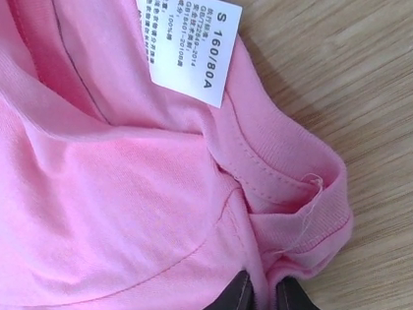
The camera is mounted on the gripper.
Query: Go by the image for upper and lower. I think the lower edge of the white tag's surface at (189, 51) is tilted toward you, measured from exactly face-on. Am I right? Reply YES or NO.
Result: NO
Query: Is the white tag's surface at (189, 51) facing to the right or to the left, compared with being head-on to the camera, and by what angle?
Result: to the left by 27 degrees
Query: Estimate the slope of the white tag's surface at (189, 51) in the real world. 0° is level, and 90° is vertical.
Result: 11 degrees
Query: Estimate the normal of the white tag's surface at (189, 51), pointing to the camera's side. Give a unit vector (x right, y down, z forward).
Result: x=-0.42, y=0.34, z=-0.84
